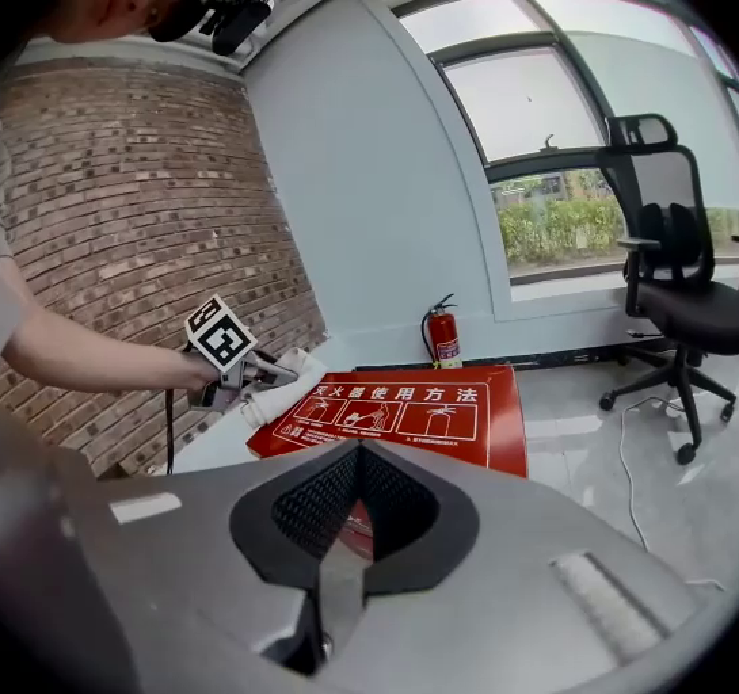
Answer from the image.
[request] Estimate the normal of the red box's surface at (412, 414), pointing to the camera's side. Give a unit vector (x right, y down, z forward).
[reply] x=-0.34, y=-0.83, z=-0.43
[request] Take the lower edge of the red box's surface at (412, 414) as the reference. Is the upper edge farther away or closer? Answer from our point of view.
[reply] farther away
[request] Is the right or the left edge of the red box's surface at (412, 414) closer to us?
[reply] right
